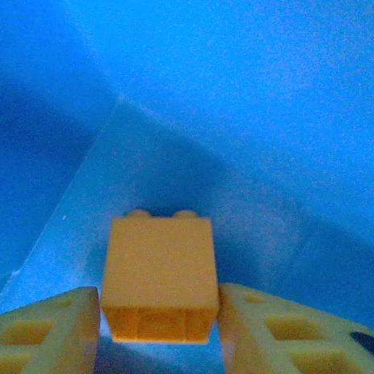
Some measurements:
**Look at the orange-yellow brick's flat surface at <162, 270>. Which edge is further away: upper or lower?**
upper

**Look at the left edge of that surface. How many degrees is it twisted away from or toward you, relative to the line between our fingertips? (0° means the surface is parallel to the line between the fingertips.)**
away by 1°

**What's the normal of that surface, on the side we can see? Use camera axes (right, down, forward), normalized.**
[0.04, -0.62, -0.78]

